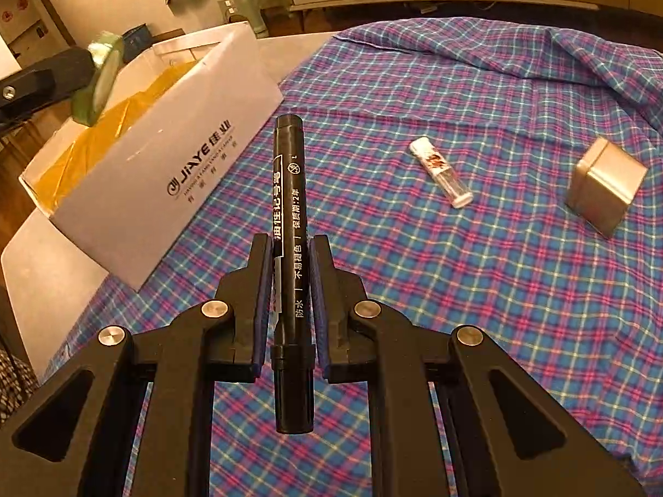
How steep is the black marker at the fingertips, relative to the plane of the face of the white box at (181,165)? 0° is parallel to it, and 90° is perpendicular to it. 26°
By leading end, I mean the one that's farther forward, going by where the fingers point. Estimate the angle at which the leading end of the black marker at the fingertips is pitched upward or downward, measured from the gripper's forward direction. upward by 41°
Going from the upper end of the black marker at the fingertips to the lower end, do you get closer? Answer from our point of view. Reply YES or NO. YES
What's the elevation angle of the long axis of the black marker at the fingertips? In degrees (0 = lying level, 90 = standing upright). 14°
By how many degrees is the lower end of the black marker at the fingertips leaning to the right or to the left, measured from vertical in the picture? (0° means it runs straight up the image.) to the right by 1°
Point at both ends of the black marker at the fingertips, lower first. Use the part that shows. (295,433) and (287,114)
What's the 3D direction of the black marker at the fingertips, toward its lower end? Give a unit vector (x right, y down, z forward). (0.08, 0.95, -0.31)
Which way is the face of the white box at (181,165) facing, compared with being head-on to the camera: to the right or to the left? to the right
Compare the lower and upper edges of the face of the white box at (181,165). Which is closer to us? the upper edge
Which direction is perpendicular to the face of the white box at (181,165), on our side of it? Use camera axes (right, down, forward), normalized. (0.87, 0.26, -0.42)
